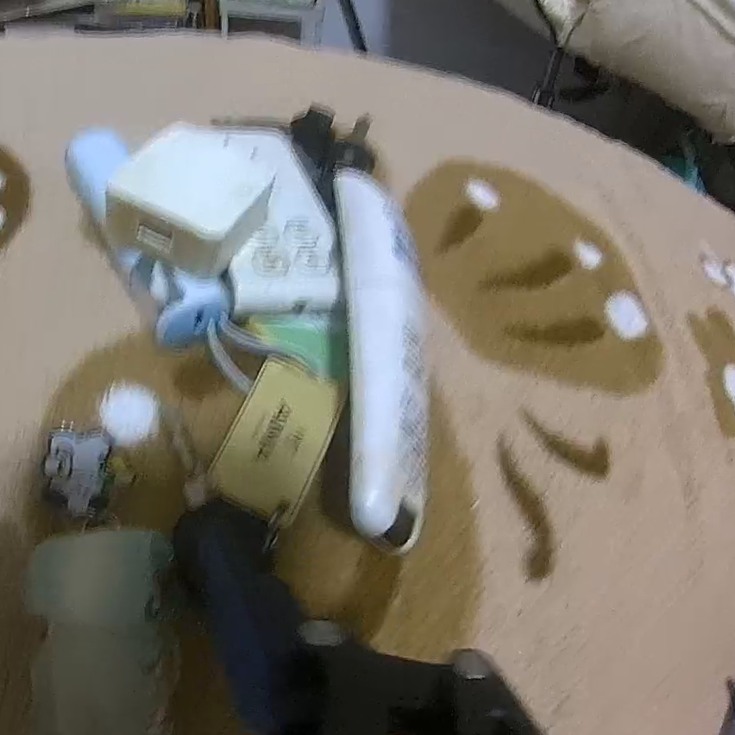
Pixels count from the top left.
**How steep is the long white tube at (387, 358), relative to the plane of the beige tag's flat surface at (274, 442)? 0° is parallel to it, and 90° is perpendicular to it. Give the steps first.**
Ends: lower (383, 553); upper (363, 165)
Axis, upper to lower (right, down, forward): (0.02, 0.85, -0.52)
Other normal: (0.30, -0.52, -0.80)
Result: 1°

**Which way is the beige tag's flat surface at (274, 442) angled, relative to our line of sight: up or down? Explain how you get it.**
Normal (right, down, forward): (0.30, -0.52, -0.80)
Result: up

